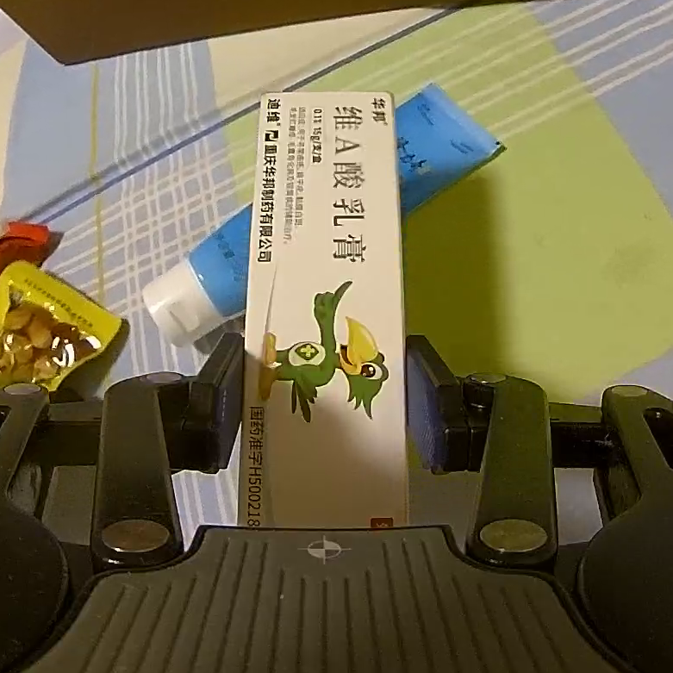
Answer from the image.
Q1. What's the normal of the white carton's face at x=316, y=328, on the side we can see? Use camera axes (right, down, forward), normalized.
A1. (-0.02, -0.32, -0.95)

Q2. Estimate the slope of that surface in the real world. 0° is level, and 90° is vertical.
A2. 20 degrees.

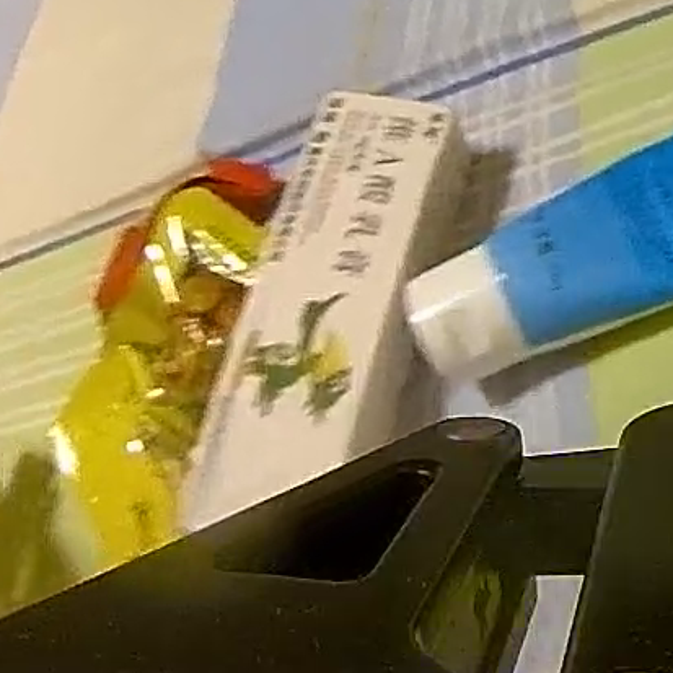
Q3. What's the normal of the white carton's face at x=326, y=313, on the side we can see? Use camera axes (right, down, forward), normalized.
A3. (-0.32, -0.45, -0.83)

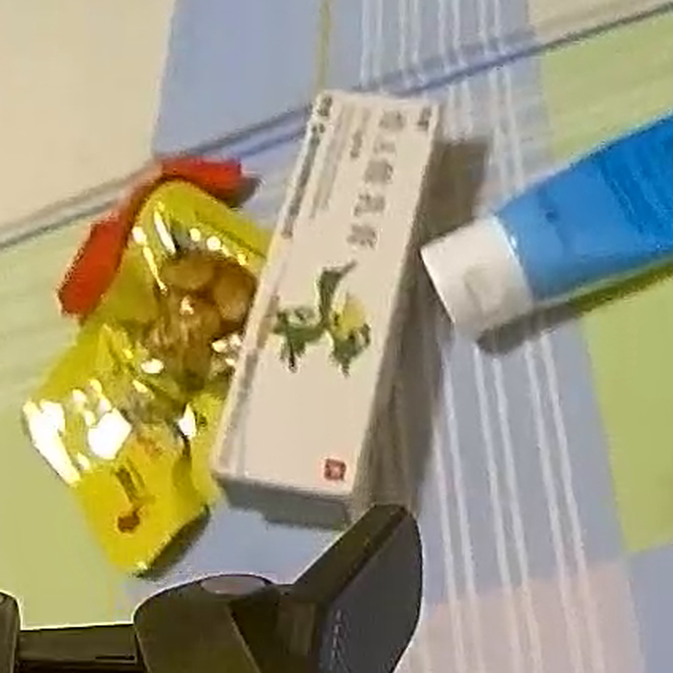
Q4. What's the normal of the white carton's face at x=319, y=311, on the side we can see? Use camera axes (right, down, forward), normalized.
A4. (-0.14, -0.48, -0.87)

